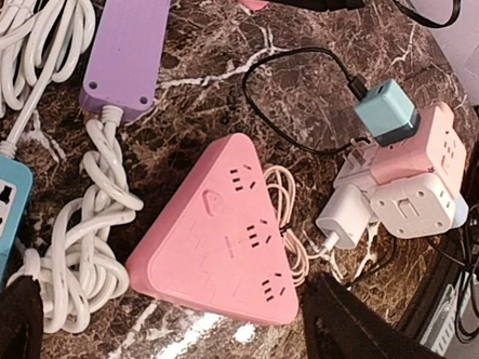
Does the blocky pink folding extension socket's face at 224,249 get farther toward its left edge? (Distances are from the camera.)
no
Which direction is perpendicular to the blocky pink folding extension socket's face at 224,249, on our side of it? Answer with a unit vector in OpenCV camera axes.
(0.66, -0.22, -0.72)
